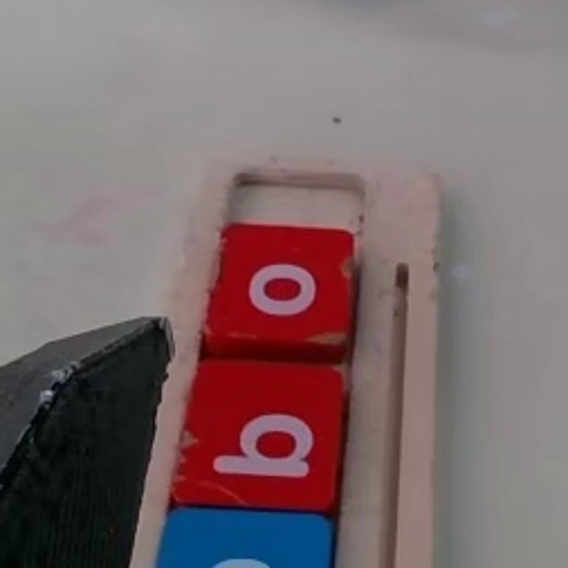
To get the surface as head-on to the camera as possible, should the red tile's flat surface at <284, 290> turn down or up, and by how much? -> Turn it down by 34 degrees
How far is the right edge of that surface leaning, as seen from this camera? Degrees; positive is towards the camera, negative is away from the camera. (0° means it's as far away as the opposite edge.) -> 3
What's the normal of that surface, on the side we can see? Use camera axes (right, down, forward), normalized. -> x=-0.04, y=-0.57, z=-0.82
